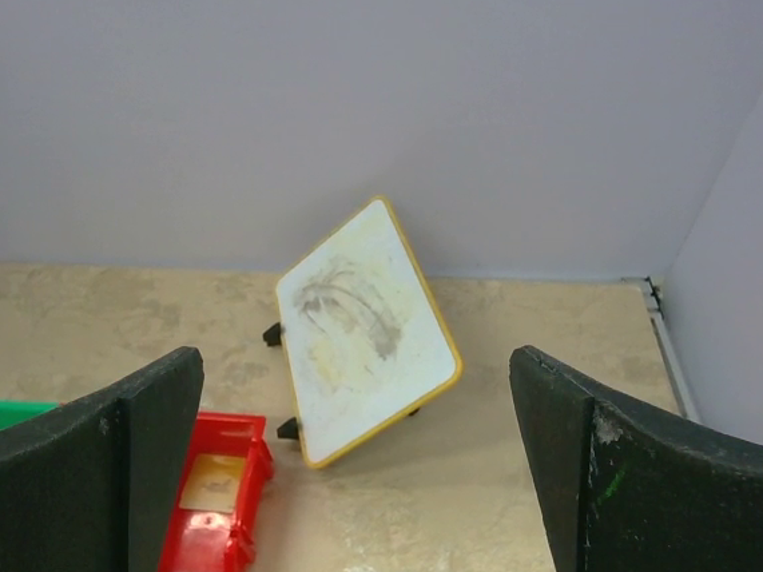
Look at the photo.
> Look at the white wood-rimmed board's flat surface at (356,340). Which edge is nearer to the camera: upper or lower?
Lower.
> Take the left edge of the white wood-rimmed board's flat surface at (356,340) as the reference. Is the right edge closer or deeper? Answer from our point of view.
Closer.
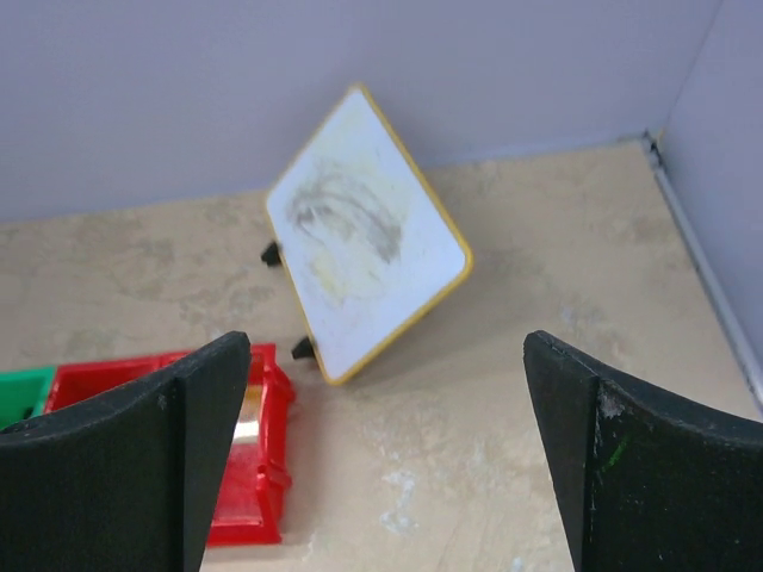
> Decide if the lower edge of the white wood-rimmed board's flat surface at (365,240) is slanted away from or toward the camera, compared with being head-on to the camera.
Toward.
